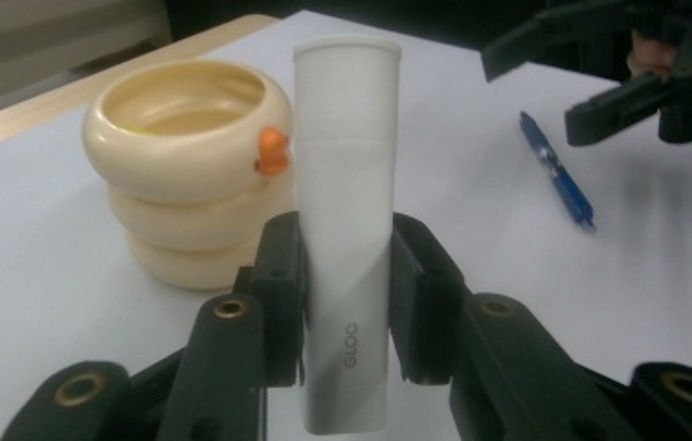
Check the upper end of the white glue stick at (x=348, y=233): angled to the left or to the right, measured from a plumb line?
To the left.
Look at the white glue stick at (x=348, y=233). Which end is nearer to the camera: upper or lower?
The upper end.
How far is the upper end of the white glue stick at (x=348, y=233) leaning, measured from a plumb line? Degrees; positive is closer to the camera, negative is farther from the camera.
-36
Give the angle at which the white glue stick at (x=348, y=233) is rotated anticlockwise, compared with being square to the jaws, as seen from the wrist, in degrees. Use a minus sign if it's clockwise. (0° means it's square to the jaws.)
1
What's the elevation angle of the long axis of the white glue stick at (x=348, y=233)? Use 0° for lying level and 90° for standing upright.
53 degrees.
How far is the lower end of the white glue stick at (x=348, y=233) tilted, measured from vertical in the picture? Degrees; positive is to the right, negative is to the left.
0
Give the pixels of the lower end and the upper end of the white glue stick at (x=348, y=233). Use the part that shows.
(x=350, y=435) and (x=346, y=36)
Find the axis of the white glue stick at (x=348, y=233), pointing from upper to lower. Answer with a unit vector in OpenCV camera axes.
(0.01, 0.99, 0.14)
